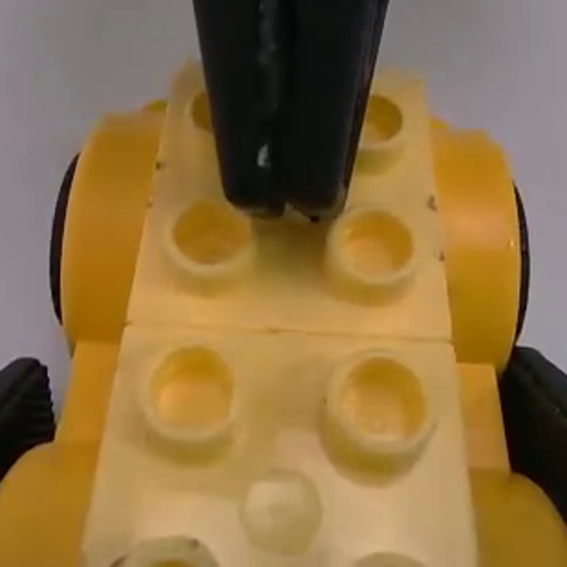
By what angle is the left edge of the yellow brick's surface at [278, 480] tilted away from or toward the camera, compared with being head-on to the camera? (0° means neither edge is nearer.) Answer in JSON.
{"direction": "toward", "degrees": 3}
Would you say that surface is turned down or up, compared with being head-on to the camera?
up
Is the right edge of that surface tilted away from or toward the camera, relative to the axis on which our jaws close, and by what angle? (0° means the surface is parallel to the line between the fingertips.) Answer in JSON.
{"direction": "away", "degrees": 3}
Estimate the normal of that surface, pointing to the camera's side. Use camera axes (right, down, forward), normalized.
(0.06, -0.45, -0.89)
